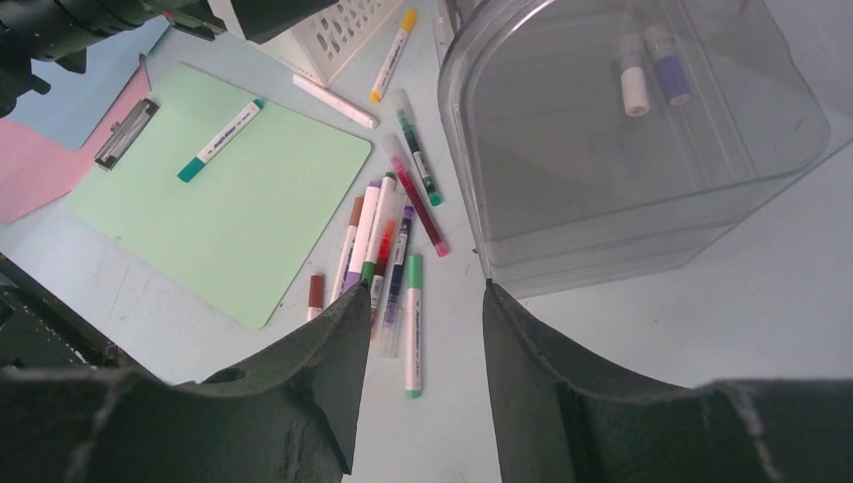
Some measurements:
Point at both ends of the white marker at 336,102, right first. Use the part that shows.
377,126 and 293,77
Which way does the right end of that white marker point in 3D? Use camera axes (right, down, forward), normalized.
x=0.78, y=0.53, z=-0.34
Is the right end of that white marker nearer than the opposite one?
Yes.
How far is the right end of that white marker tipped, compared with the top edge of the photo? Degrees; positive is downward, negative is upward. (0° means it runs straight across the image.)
30
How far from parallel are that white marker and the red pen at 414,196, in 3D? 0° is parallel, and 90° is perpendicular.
27°.
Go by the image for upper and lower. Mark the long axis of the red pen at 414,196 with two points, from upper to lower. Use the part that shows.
383,136 and 444,255
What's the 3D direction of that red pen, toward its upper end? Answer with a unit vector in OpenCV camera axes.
x=-0.42, y=-0.83, z=0.38
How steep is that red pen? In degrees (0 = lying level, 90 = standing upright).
1°.
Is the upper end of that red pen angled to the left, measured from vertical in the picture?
Yes.
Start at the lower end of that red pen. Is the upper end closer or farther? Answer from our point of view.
Farther.
